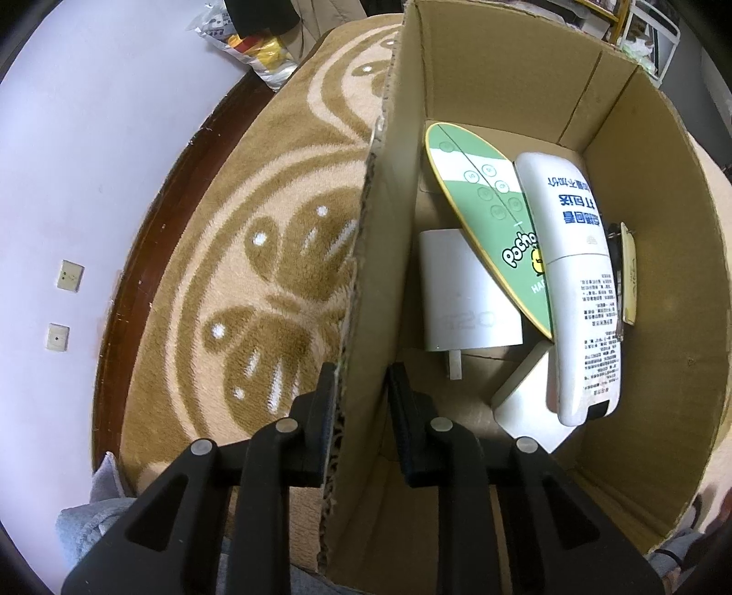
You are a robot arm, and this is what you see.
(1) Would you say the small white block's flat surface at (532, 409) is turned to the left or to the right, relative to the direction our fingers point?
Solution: to the left
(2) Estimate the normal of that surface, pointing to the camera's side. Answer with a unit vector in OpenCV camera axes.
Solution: (-0.34, -0.06, -0.94)
